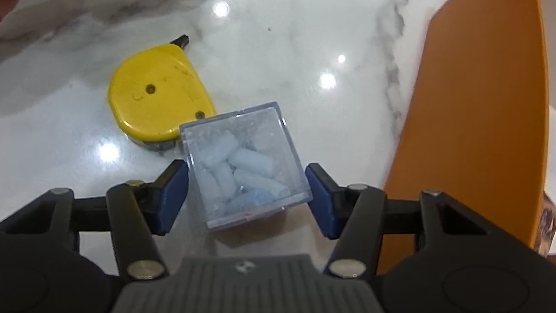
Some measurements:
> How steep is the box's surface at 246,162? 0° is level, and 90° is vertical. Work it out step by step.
Normal (right, down, forward): [0.11, -0.30, -0.95]
Up: [0.21, -0.19, -0.96]
Result: 8°
